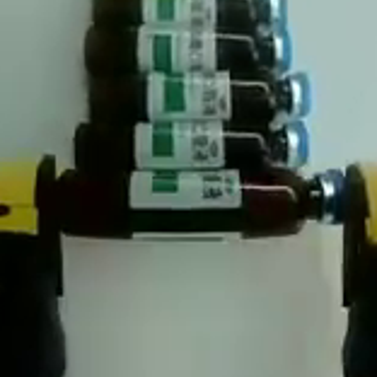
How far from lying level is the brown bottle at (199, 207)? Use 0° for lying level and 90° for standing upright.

2°

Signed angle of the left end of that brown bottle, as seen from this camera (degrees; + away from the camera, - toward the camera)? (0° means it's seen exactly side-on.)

-2

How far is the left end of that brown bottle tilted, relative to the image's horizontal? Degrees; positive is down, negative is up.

1

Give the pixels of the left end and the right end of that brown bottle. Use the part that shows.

(51, 201) and (346, 197)

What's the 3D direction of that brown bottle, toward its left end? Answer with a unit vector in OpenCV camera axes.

[-1.00, 0.01, -0.02]

